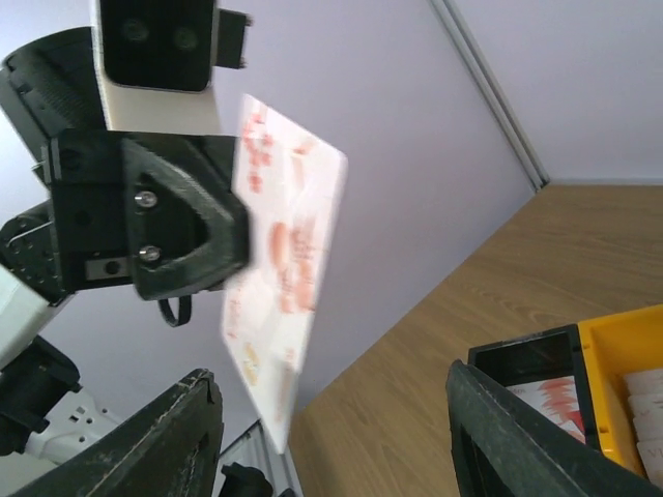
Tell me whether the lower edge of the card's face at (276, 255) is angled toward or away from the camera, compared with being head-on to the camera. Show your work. Normal (right, down, forward): (-0.84, 0.08, -0.54)
Result: Away from the camera
